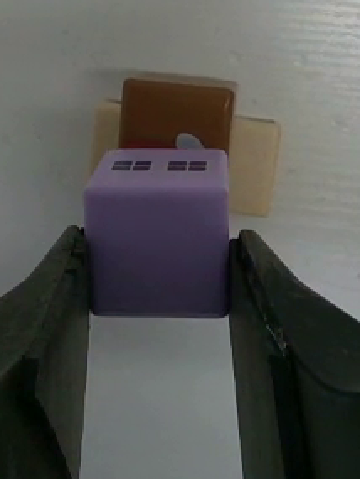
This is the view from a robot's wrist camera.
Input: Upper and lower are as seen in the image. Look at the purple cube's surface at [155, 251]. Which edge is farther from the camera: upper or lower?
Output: the lower edge
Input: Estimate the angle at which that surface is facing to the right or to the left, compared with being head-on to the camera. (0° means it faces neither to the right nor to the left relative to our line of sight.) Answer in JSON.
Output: {"direction": "left", "degrees": 6}
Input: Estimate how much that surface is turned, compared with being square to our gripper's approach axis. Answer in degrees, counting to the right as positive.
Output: -6
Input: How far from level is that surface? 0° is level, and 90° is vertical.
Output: 4°
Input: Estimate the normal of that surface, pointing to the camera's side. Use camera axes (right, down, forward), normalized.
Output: [-0.06, 0.34, -0.94]
